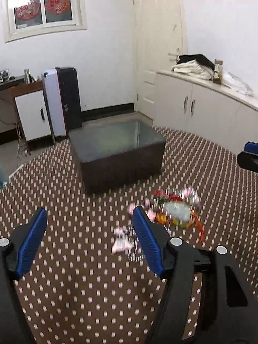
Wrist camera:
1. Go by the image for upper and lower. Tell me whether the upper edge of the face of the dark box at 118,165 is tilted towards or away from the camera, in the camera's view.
Towards the camera.
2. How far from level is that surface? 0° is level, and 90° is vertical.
89 degrees.
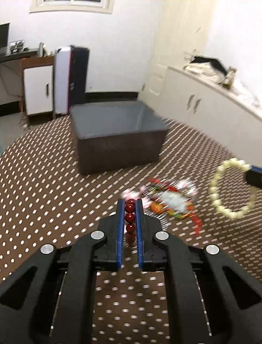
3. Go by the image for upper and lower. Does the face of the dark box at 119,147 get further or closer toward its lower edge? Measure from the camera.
Further.
